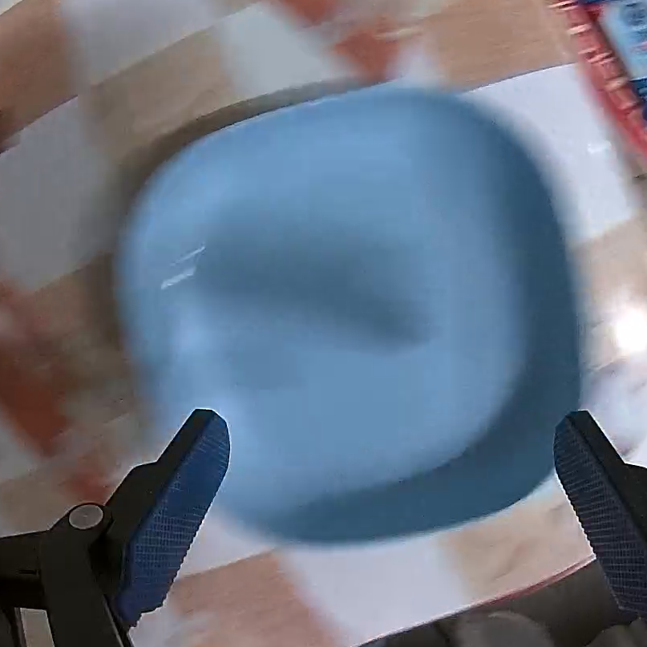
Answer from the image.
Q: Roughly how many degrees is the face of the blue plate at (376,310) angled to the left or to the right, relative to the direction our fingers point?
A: to the right by 5 degrees
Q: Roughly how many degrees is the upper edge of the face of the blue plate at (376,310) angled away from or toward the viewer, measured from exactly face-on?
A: toward the viewer by 11 degrees
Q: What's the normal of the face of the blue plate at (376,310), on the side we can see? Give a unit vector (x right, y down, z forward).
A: [-0.04, 0.21, -0.98]
